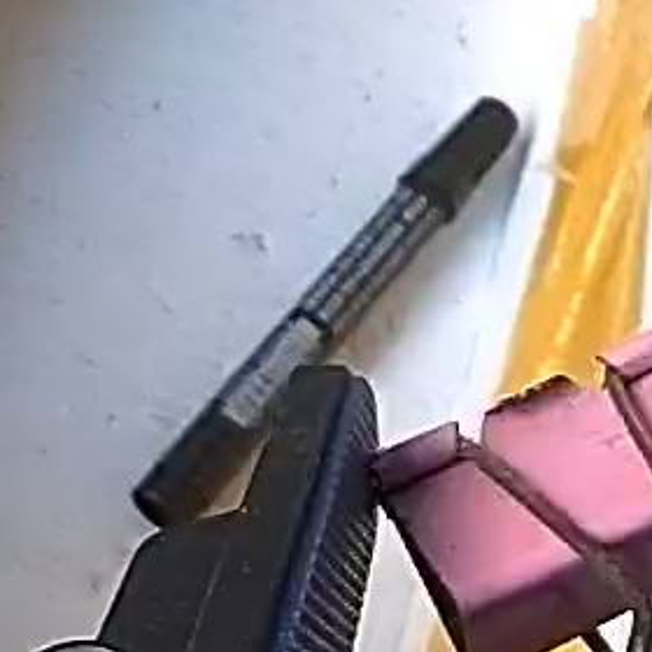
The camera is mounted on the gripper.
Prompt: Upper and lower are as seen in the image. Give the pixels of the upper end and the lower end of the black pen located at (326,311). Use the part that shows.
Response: (508,107) and (146,515)

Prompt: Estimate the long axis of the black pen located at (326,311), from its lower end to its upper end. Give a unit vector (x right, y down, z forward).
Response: [0.57, -0.65, 0.50]

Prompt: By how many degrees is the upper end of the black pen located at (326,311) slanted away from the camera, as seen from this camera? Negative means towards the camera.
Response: 31

